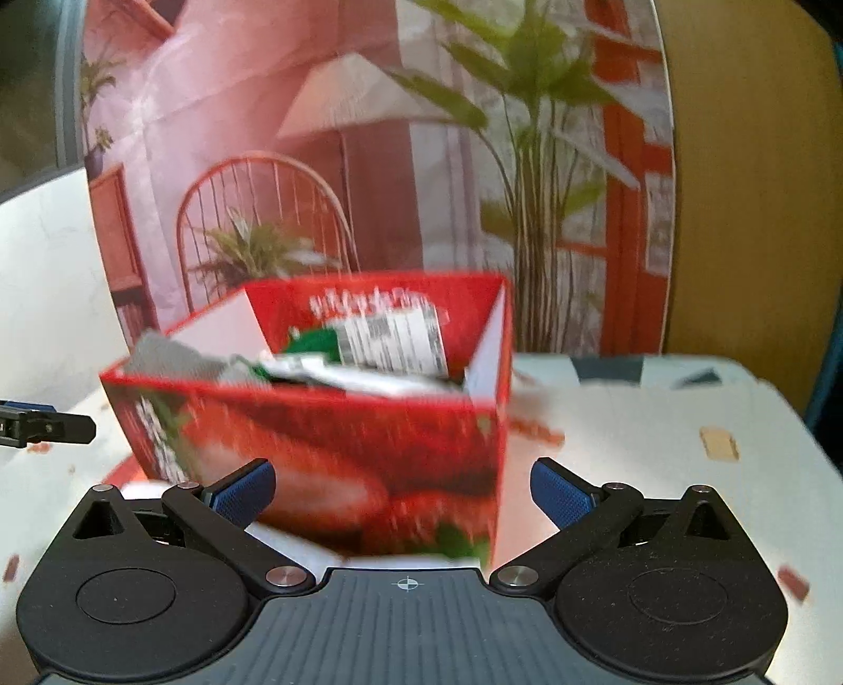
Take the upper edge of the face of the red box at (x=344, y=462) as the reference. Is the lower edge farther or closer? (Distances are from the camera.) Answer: Farther
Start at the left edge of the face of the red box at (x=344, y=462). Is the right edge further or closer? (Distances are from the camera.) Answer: Closer
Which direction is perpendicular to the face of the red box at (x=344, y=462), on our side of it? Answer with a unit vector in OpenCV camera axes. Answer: x=-0.22, y=0.41, z=-0.88
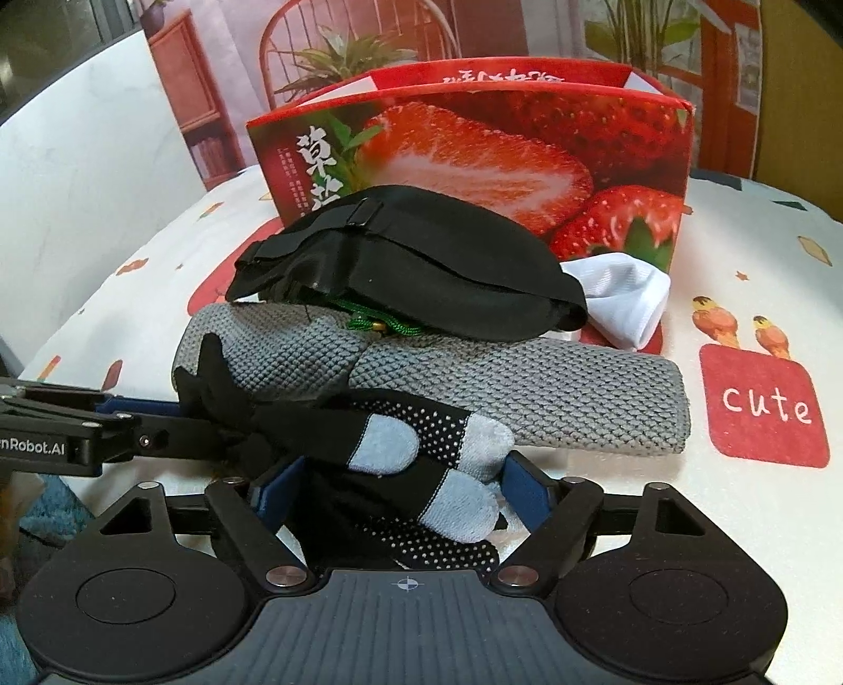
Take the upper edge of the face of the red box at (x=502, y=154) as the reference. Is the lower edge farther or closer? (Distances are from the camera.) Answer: Farther
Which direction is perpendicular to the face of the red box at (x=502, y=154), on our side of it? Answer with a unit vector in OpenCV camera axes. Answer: x=-0.35, y=0.70, z=-0.63
